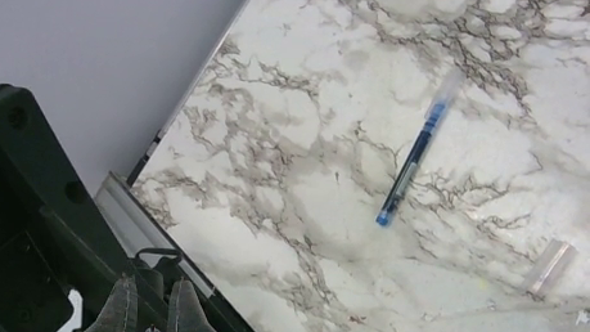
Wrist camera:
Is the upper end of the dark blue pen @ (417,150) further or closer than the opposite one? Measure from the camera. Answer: further
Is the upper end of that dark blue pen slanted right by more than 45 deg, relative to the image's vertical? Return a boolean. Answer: false
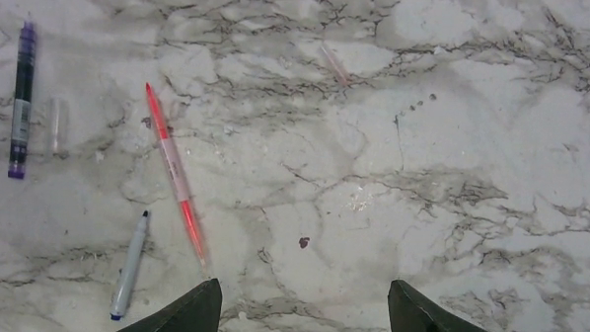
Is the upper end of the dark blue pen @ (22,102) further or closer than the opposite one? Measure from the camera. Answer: further
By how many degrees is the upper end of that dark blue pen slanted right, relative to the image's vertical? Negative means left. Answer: 5
